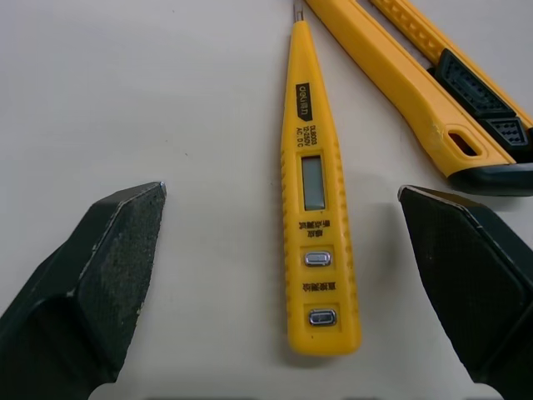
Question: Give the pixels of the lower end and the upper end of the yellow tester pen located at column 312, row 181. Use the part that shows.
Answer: column 327, row 355 and column 296, row 1

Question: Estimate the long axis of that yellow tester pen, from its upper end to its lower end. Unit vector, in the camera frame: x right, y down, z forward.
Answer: [0.02, 0.90, -0.43]

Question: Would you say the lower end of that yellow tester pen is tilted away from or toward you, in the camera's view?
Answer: Toward.

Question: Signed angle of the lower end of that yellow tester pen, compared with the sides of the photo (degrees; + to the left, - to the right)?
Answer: -5

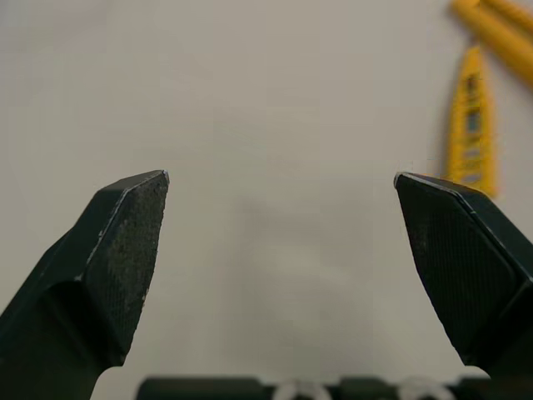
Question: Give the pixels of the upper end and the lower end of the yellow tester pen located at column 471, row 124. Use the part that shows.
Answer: column 472, row 46 and column 470, row 196

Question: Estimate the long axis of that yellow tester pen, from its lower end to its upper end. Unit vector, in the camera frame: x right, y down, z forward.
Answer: [0.34, -0.78, 0.52]

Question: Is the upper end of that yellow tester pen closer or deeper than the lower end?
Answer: Deeper.

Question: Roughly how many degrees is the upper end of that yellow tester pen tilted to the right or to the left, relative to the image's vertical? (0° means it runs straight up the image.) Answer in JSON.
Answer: {"direction": "right", "degrees": 1}

